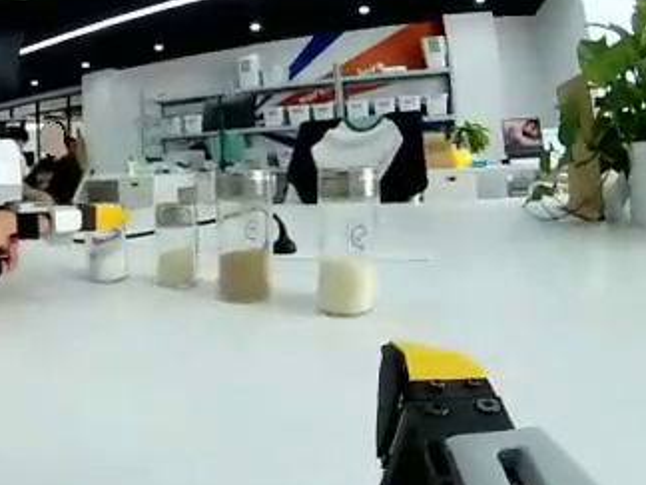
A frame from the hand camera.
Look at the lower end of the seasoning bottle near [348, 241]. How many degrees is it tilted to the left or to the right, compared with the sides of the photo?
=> right by 1 degree
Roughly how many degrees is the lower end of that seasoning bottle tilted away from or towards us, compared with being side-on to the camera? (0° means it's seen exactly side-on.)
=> away by 12 degrees
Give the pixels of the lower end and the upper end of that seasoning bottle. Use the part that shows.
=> [347, 316] and [345, 167]
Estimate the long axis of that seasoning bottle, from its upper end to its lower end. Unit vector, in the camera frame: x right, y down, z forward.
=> (0.04, 0.98, 0.19)
